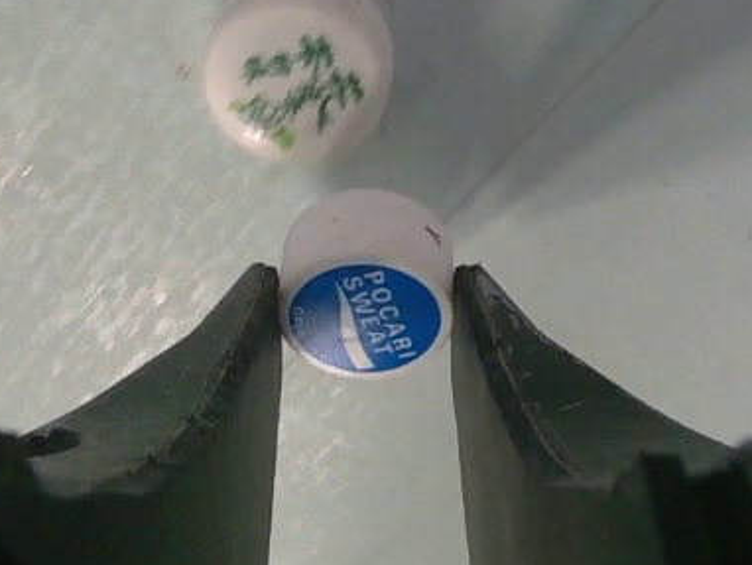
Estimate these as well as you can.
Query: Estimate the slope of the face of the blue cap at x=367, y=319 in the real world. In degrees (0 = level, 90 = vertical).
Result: 4 deg.
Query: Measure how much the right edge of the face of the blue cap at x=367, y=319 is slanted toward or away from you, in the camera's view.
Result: Toward me by 1 deg.
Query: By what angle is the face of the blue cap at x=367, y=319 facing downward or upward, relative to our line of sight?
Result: Downward by 40 deg.
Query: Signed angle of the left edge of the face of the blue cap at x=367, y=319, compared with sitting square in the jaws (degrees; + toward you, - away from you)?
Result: -1
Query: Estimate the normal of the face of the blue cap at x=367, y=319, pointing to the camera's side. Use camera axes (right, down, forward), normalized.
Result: [-0.01, 0.61, -0.79]
